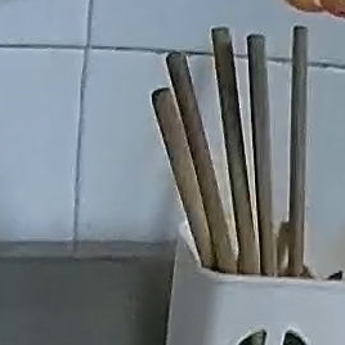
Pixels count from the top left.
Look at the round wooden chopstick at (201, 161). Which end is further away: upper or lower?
lower

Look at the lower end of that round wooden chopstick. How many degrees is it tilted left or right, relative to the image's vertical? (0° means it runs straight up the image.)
right by 14°

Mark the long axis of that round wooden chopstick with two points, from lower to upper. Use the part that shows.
(229, 272) and (174, 51)

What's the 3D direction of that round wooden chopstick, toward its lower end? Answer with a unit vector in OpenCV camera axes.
(0.23, 0.83, 0.50)

